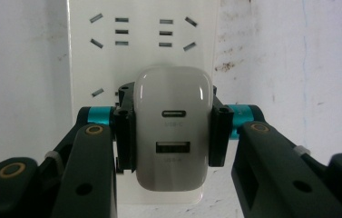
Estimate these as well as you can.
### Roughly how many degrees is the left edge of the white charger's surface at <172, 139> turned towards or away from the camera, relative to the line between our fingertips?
0°

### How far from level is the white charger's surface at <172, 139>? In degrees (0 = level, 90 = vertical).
2°

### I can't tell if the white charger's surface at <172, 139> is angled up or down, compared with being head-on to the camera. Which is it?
down

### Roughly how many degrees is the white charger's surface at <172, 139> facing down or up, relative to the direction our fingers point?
up by 8°

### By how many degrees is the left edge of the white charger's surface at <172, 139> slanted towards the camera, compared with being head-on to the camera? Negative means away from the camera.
7

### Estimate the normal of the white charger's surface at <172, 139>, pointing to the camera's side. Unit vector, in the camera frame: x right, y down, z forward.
(0.11, 0.18, -0.98)

